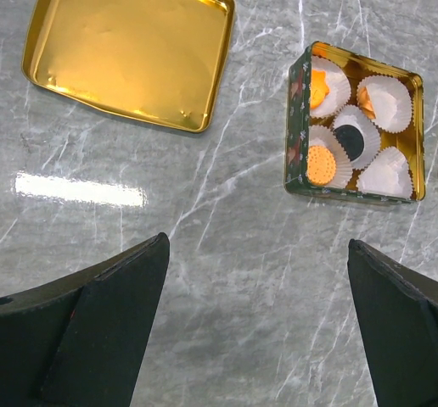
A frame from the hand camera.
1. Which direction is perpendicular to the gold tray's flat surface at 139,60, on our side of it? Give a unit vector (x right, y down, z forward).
x=0.23, y=-0.12, z=-0.96
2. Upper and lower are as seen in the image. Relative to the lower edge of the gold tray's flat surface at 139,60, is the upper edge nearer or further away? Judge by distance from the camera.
further away
